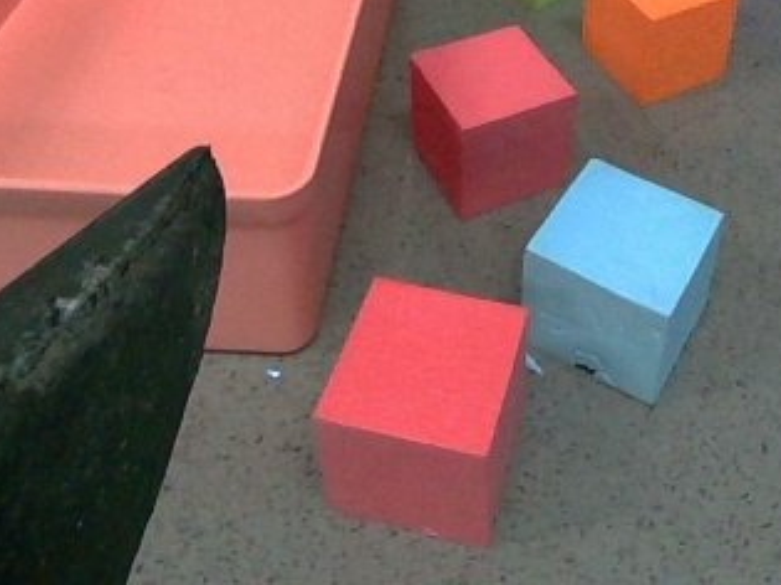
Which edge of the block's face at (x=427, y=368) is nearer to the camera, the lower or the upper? the lower edge
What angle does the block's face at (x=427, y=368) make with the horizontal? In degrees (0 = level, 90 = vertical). 1°
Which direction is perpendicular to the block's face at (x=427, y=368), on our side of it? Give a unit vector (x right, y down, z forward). [-0.06, -0.63, -0.77]
